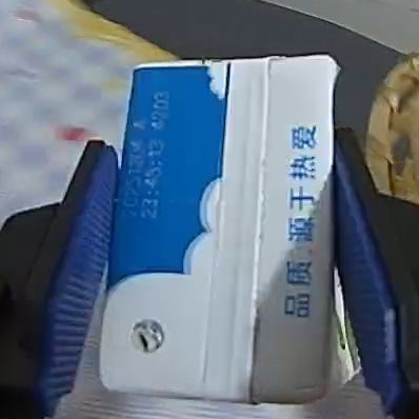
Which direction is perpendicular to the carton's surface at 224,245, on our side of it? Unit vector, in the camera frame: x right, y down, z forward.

x=-0.16, y=-0.21, z=-0.96

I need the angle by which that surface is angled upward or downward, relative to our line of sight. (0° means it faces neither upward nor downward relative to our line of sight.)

Upward by 9 deg.

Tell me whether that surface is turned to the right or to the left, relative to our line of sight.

To the left.

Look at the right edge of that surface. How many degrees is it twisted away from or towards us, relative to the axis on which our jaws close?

Towards us by 9 deg.

